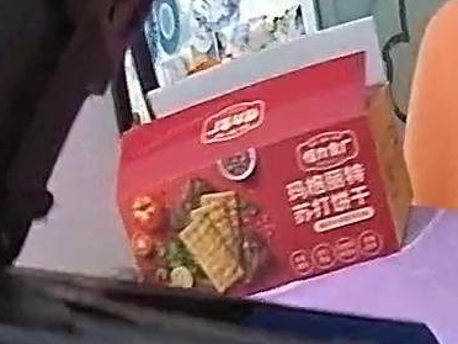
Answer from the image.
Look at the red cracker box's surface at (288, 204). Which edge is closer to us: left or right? The right edge
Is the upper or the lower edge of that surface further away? The lower edge
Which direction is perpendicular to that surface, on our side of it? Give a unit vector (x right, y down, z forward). x=-0.32, y=0.26, z=-0.91
